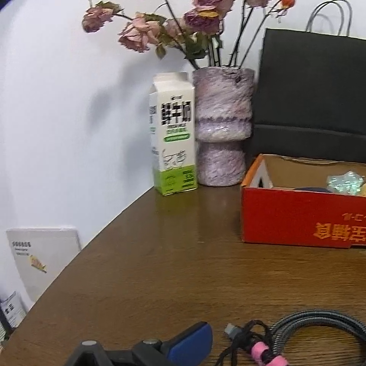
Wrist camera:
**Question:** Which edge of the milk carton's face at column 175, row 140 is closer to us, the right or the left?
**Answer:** The left edge.

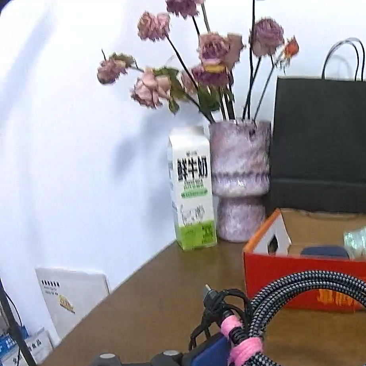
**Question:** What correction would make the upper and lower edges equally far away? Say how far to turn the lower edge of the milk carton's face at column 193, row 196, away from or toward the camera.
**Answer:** Turn it 7 deg toward the camera.

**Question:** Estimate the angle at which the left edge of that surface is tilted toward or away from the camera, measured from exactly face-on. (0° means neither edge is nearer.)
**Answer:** 13 deg toward the camera.

